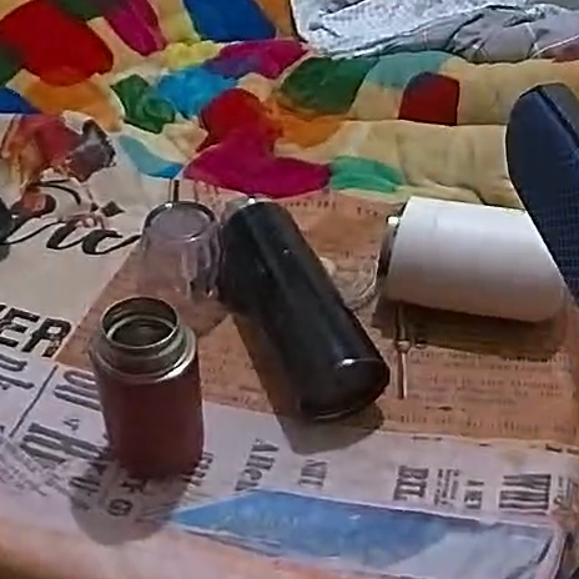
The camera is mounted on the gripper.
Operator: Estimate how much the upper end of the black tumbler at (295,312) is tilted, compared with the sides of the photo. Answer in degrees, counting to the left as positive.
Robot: 30
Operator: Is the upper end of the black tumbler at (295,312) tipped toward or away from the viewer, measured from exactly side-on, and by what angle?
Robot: Away from the viewer by 42 degrees
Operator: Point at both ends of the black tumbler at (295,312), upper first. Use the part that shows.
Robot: (236,209) and (355,412)
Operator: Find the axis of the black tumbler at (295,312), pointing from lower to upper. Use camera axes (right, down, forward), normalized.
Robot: (-0.37, -0.64, 0.67)
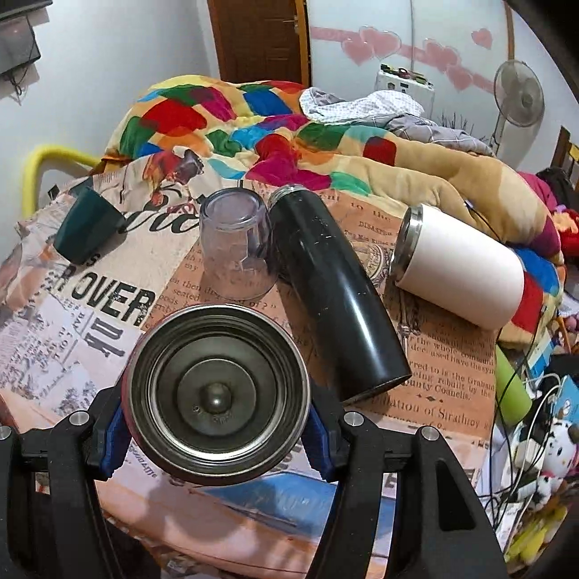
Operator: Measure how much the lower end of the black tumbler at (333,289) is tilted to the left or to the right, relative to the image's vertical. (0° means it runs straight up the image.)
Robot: To the right by 25 degrees
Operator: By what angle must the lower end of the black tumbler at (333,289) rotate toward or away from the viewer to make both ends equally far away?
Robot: Turn it away from the viewer by 33 degrees
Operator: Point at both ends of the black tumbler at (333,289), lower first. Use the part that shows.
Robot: (376,395) and (278,188)
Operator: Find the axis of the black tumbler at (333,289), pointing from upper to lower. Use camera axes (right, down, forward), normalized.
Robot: (0.31, 0.79, -0.52)
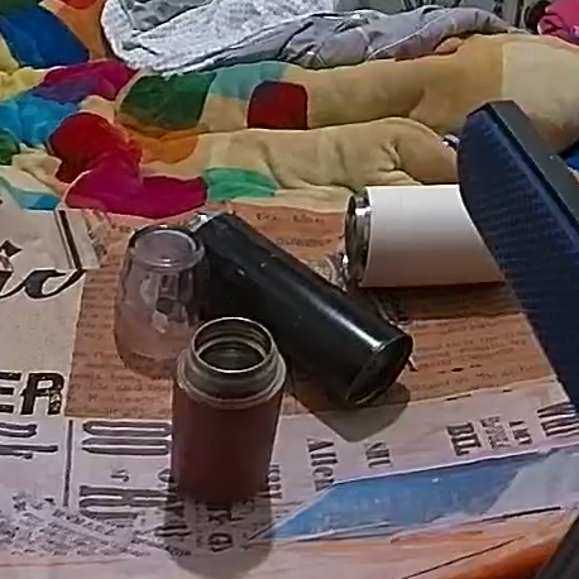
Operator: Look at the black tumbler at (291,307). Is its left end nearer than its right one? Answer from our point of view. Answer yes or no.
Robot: No
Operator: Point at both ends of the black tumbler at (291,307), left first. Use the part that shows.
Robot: (196,223) and (388,387)
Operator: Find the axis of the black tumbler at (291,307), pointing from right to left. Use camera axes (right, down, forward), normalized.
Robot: (-0.64, -0.57, 0.52)
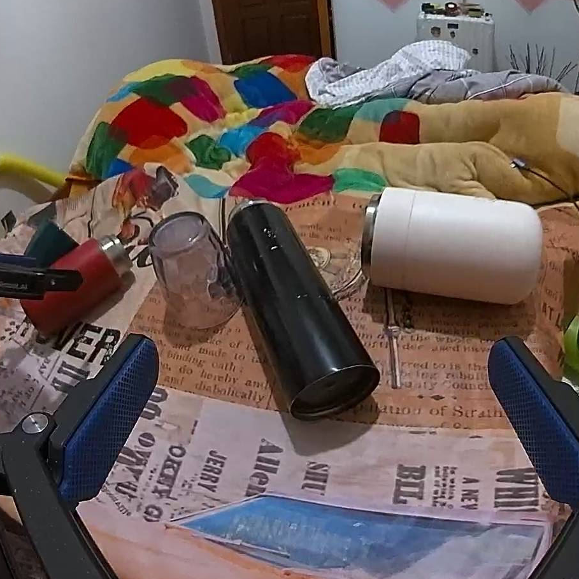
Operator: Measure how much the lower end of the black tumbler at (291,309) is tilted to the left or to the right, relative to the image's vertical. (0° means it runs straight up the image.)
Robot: To the right by 25 degrees
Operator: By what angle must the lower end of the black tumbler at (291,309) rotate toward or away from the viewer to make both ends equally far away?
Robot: Turn it away from the viewer by 43 degrees
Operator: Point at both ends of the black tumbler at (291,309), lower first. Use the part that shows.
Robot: (341,412) and (244,204)
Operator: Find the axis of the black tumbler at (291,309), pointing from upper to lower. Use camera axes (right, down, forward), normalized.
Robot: (0.32, 0.68, -0.66)
